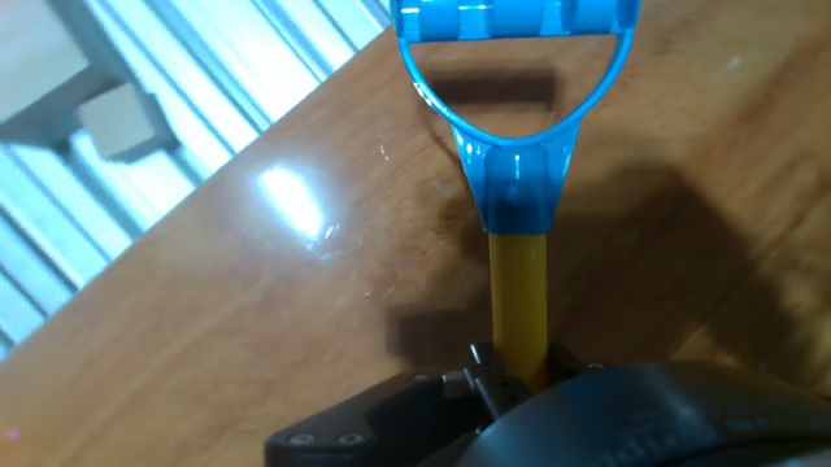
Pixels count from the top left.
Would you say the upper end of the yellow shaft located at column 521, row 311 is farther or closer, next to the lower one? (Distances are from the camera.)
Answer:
closer
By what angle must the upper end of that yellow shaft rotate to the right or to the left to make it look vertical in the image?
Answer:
turn it right by 3°
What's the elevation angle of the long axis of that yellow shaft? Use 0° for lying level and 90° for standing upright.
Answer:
4°
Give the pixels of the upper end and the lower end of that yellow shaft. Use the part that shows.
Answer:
column 516, row 233 and column 526, row 391
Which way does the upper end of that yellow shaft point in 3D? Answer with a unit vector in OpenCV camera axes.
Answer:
[-0.08, -0.99, -0.12]
